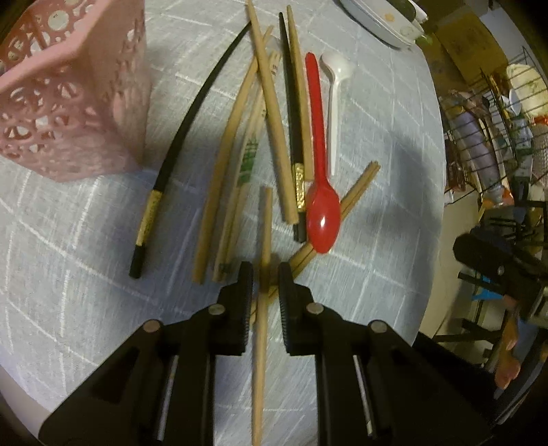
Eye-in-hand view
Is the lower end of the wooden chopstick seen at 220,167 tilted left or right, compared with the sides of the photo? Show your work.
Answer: Ends: lower 196,282; upper 257,56
Result: left
